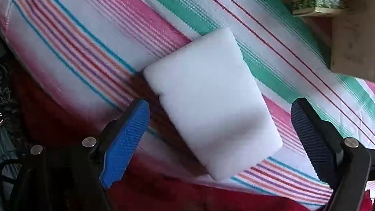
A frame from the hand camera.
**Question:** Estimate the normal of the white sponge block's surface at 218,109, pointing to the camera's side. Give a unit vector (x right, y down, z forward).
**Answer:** [0.02, 0.29, -0.96]

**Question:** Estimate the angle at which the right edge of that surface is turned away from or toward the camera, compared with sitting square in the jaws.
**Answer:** 10 degrees away from the camera

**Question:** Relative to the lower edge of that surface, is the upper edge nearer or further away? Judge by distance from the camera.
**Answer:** nearer

